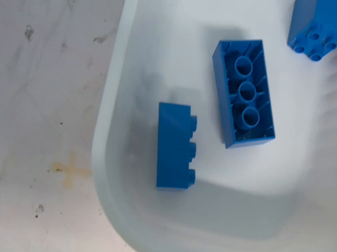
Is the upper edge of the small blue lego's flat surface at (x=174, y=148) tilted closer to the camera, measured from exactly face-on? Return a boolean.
False
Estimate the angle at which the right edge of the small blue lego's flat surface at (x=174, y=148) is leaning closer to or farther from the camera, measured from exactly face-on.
Farther by 3°
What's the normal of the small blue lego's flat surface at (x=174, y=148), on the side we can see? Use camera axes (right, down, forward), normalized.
(0.03, -0.26, -0.97)
